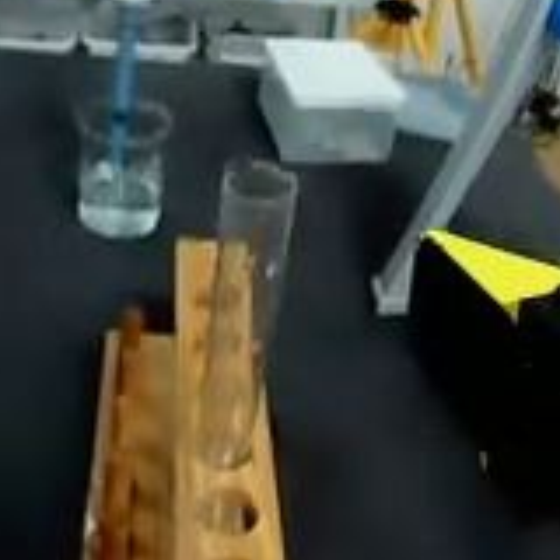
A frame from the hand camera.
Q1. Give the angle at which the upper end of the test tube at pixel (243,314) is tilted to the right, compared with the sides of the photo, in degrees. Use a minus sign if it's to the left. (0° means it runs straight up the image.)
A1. 8

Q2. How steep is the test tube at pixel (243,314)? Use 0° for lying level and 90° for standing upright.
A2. 87 degrees.

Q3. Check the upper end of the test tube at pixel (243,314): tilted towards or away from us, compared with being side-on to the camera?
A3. Towards.

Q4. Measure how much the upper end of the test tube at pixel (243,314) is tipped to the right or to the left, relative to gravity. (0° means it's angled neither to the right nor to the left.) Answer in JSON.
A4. {"direction": "left", "degrees": 2}

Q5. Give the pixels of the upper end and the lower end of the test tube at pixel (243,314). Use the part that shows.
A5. (262,159) and (218,467)

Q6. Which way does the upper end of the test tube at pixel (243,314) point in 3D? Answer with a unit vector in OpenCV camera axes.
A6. (0.11, -0.77, -0.63)

